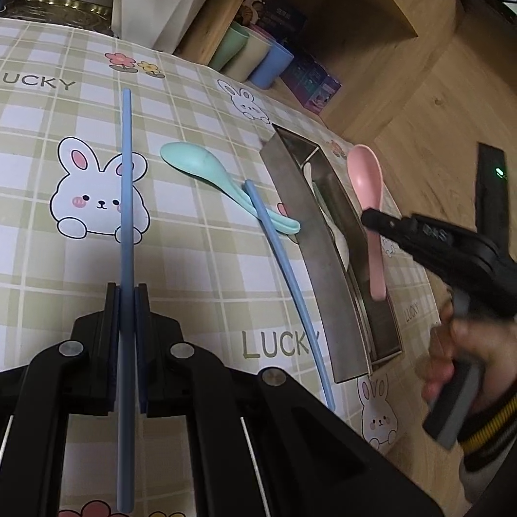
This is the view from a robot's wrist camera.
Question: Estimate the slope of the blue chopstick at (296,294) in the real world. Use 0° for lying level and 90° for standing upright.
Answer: 2°.

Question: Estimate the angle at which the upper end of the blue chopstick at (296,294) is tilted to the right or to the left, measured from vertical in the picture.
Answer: 21° to the left.

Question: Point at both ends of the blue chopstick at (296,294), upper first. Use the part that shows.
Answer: (245,180) and (332,411)

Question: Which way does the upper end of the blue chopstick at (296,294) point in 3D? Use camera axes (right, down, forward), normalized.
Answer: (-0.39, -0.90, 0.20)

